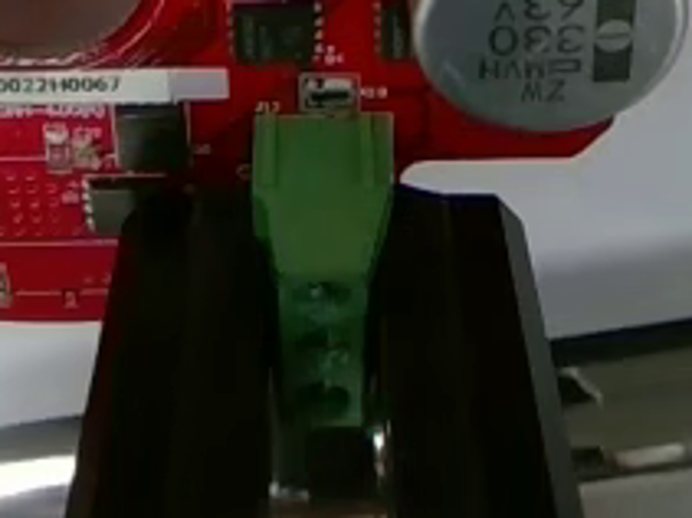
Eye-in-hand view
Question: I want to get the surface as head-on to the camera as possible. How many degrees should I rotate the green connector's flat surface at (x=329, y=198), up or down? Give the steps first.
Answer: Normal (right, down, forward): (-0.04, -0.39, -0.92)
Result: Turn it 25° down.

